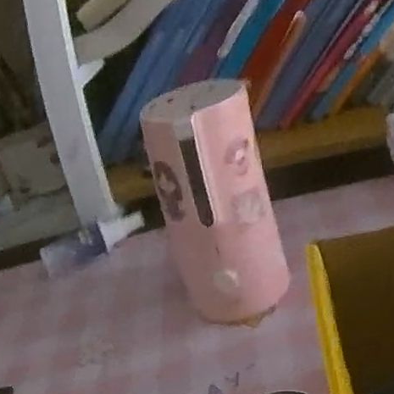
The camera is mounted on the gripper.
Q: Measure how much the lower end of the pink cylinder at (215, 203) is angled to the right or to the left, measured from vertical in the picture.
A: 12° to the right
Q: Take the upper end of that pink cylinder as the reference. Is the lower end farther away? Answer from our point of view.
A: yes
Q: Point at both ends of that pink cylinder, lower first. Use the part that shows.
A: (244, 321) and (194, 83)
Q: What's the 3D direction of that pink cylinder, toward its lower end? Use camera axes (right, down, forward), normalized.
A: x=0.21, y=0.90, z=0.38
